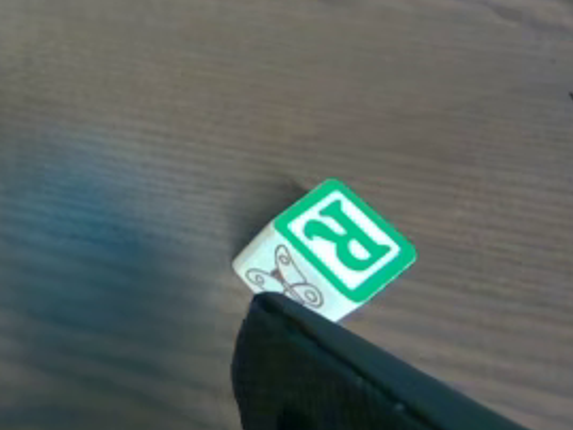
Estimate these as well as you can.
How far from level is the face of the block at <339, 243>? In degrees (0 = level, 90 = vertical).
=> 2°
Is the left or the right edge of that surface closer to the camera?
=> left
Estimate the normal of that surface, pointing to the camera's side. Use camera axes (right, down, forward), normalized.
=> (0.39, -0.45, -0.80)
